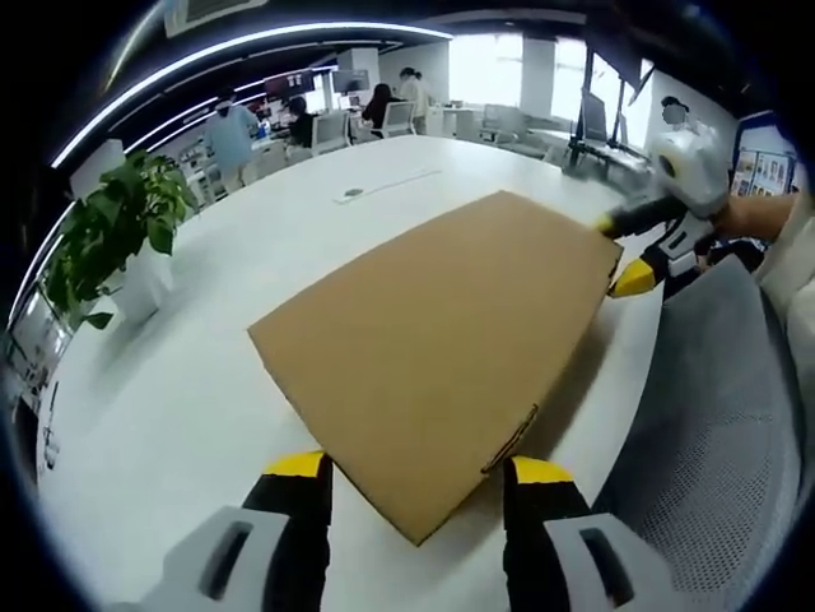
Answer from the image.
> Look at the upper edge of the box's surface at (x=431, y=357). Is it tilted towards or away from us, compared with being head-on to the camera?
Away
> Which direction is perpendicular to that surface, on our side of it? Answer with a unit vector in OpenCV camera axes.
(-0.03, -0.70, -0.71)
